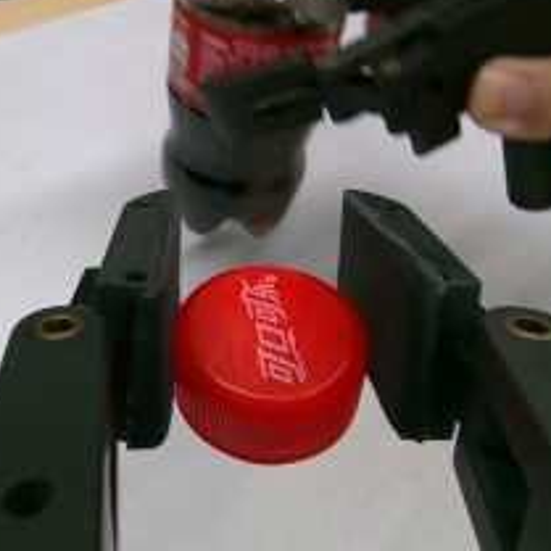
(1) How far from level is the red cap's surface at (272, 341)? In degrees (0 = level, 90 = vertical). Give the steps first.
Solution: Normal (right, down, forward): x=0.11, y=-0.70, z=-0.70
Up: x=0.17, y=-0.64, z=-0.75
Result: 6 degrees
